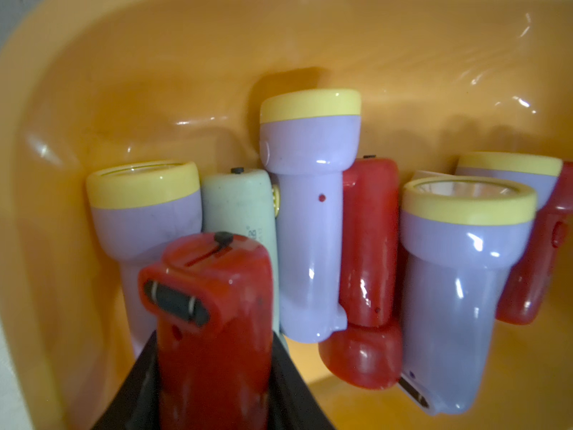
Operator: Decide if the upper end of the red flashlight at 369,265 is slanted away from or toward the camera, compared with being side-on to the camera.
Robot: toward
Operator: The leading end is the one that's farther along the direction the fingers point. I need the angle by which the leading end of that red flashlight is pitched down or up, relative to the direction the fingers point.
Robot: 72 degrees up
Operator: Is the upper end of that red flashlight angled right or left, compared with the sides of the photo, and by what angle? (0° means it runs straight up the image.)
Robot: 1 degree right
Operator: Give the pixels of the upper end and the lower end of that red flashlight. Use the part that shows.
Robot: 370,155 and 367,390
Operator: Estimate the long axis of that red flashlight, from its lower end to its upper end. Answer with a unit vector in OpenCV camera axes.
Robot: [-0.04, -0.98, -0.19]
